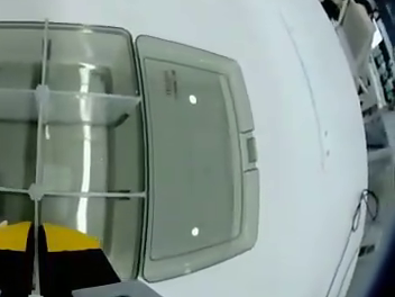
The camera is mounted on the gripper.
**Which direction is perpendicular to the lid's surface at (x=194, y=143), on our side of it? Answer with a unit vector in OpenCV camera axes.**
[0.63, -0.15, -0.76]

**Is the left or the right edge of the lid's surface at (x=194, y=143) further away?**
the right edge

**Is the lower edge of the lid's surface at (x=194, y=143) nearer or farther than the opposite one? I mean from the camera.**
nearer

